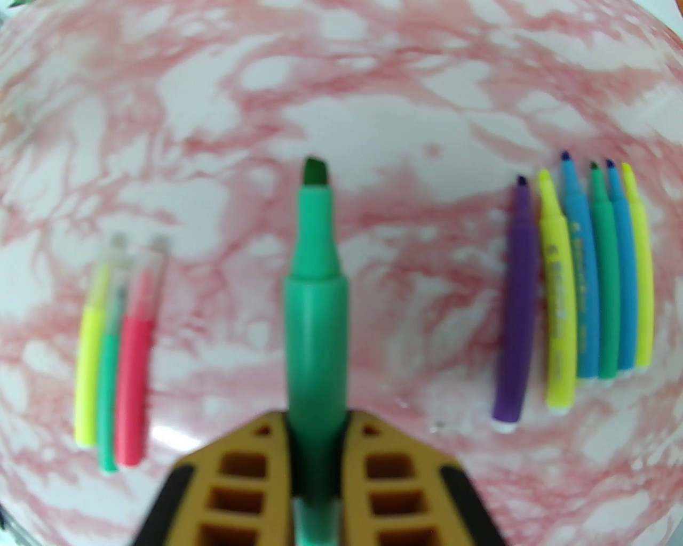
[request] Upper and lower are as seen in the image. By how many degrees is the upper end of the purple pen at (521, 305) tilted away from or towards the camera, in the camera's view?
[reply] 2 degrees away
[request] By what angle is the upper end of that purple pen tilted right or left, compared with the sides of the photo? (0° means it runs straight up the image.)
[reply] 4 degrees right
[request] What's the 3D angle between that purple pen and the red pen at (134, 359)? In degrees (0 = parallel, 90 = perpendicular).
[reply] 4 degrees
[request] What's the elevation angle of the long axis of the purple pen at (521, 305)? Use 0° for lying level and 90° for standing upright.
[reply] 1 degree
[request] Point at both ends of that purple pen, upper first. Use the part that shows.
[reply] (521, 176) and (501, 432)
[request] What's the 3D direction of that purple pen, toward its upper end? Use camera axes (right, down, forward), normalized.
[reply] [0.10, -0.99, 0.09]
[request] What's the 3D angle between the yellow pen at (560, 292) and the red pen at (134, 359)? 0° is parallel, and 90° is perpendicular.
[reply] 13 degrees
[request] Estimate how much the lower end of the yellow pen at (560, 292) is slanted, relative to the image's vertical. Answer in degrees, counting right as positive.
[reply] 4
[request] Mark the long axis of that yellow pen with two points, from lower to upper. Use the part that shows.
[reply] (558, 414) and (542, 170)
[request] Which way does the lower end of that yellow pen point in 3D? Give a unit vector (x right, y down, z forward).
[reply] [0.05, 0.99, -0.10]
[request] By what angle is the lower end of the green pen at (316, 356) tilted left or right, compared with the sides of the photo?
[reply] 1 degree right
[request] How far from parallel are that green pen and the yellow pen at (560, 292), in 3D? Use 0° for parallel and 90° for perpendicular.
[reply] 14 degrees
